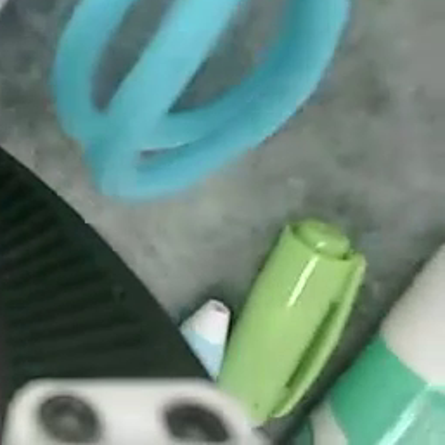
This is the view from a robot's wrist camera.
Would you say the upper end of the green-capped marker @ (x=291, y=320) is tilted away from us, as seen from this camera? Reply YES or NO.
NO
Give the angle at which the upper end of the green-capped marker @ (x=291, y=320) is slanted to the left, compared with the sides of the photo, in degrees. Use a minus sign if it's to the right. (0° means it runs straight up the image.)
-27
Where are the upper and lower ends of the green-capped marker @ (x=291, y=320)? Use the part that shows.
(x=337, y=228) and (x=244, y=413)
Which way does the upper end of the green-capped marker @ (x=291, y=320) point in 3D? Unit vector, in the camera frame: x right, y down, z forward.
x=0.38, y=-0.83, z=-0.41
